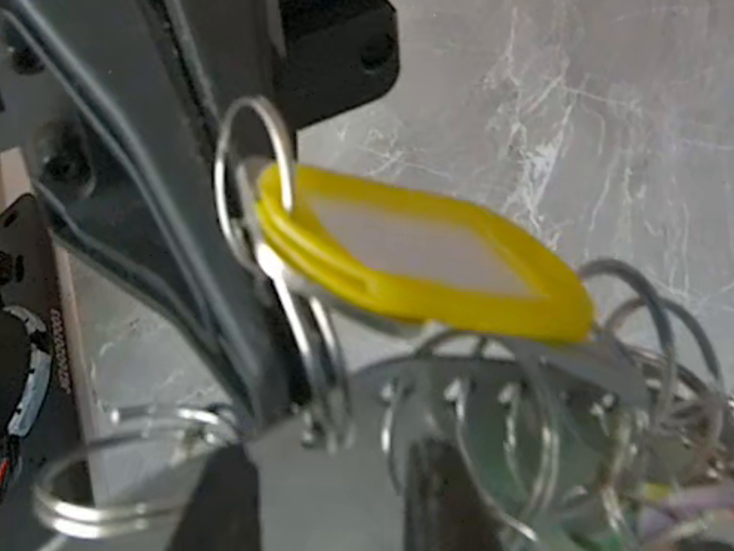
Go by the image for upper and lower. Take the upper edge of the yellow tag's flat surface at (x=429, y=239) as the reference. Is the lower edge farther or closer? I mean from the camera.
Closer.
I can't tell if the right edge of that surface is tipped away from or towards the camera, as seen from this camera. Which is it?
Away from the camera.
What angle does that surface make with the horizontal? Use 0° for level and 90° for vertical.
58 deg.
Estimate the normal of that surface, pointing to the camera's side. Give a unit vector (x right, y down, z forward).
(0.33, -0.70, -0.64)
